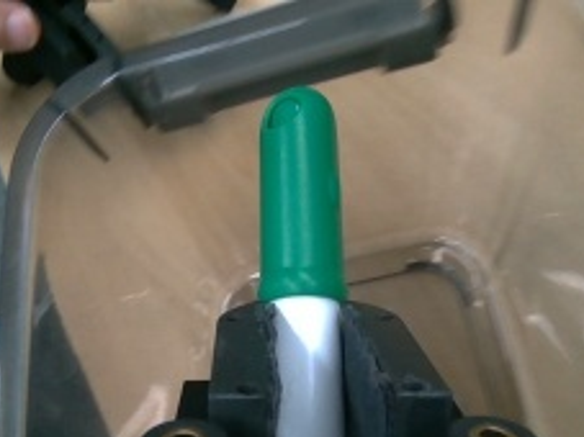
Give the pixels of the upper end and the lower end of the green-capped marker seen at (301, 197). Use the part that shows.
(303, 88) and (300, 299)

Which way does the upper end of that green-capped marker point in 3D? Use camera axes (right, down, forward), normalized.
(0.01, -0.92, 0.38)

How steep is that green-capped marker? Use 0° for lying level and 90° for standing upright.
4°

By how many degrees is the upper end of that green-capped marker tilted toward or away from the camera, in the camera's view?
Away by 25°

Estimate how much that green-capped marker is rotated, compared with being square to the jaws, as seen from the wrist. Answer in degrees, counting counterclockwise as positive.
-2

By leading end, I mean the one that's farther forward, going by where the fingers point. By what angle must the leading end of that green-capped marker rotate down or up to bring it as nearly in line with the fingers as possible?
Turn it down by 59°

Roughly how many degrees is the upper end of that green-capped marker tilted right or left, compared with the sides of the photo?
Right by 1°

